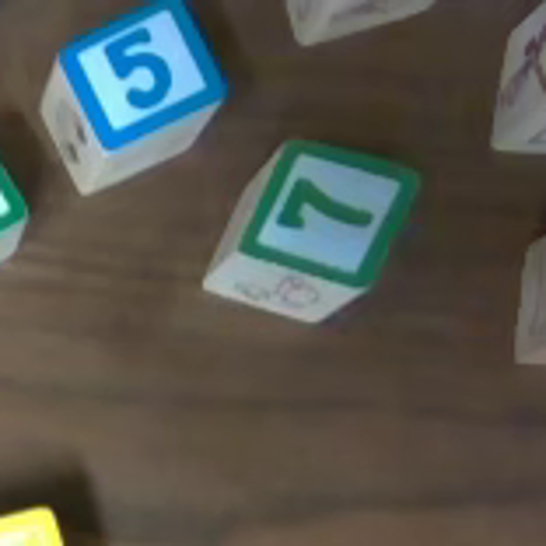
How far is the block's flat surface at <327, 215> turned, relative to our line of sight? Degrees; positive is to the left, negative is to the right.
-17
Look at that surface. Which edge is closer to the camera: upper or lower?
lower
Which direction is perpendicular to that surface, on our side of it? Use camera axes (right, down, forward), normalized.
(0.25, -0.25, -0.93)
